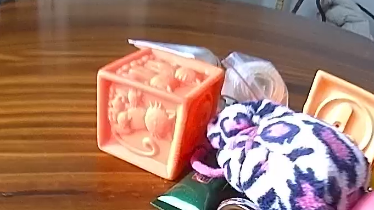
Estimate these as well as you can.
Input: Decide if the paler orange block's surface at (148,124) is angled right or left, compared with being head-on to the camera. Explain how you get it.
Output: Normal (right, down, forward): [-0.40, 0.31, -0.86]
Result: Left.
